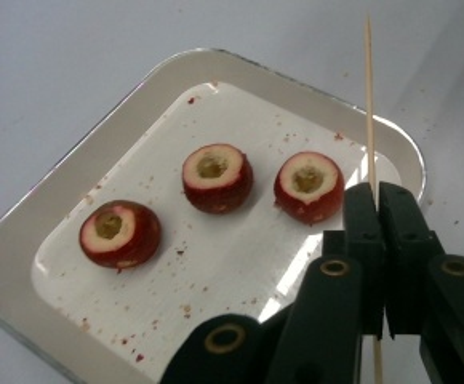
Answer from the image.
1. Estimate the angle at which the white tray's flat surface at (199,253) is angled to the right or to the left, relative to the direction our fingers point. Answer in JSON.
{"direction": "left", "degrees": 1}
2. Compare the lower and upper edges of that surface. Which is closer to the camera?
Lower.
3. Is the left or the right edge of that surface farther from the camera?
Left.
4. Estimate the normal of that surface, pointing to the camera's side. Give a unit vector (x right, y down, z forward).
(-0.28, -0.42, -0.86)
